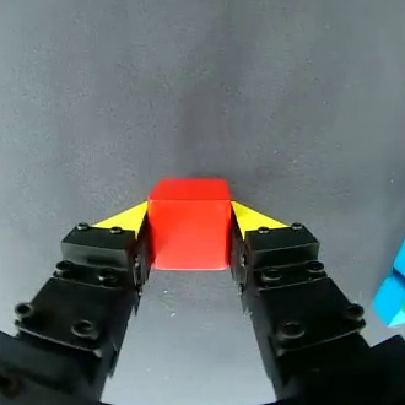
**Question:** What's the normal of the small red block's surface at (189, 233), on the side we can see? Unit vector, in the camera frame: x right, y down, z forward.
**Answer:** x=0.02, y=0.36, z=-0.93

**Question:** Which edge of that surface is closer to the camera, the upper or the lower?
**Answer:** Upper.

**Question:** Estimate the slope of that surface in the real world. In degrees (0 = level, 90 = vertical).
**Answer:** 5 degrees.

